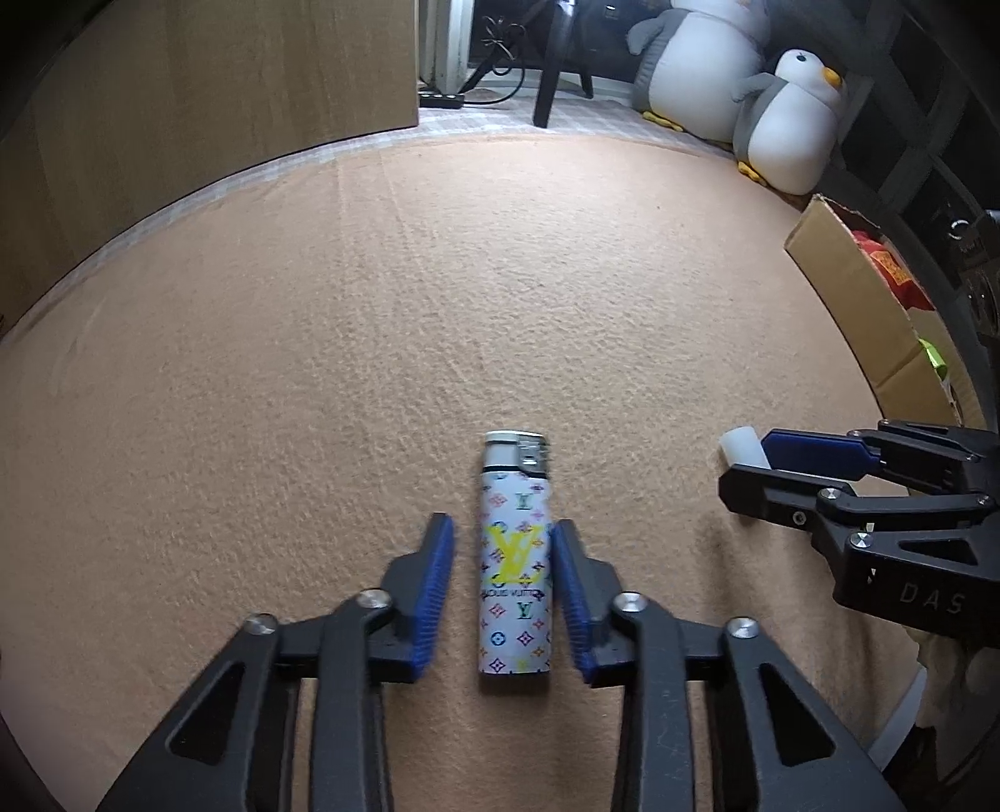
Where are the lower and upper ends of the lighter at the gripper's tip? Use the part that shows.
(515,676) and (515,431)
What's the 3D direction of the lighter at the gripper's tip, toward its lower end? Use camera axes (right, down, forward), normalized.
[-0.01, 0.89, -0.45]
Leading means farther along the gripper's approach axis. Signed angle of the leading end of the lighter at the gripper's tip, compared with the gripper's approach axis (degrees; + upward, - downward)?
51
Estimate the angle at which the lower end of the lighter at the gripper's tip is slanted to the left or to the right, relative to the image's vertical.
0 degrees
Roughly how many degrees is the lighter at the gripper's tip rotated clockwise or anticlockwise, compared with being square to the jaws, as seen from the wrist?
0 degrees
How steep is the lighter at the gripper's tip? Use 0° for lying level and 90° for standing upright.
1 degree
